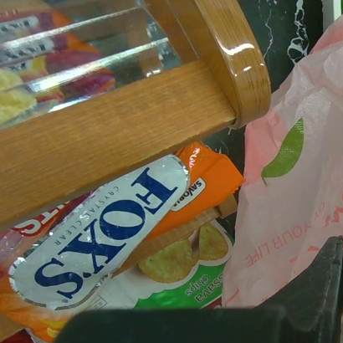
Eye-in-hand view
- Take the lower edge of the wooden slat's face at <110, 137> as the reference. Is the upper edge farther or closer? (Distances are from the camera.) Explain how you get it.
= Normal (right, down, forward): (0.01, -0.14, -0.99)
Result: Farther.
